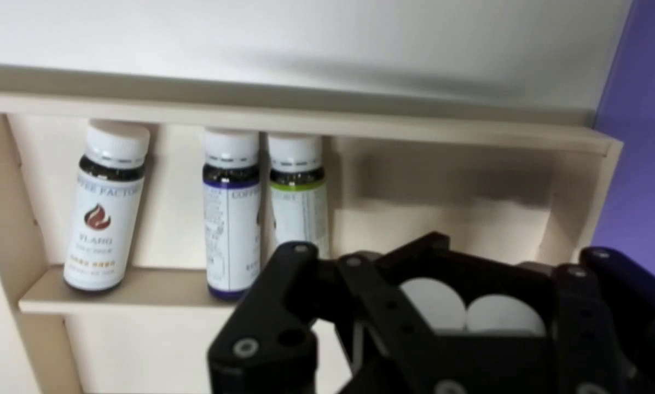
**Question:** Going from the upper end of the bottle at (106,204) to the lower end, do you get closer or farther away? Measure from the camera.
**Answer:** Farther away

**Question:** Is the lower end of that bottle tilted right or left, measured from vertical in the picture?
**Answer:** Left

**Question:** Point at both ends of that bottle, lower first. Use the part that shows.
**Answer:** (92,291) and (119,121)

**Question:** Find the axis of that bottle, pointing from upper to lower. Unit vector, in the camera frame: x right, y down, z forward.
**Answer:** x=-0.31, y=0.90, z=0.32

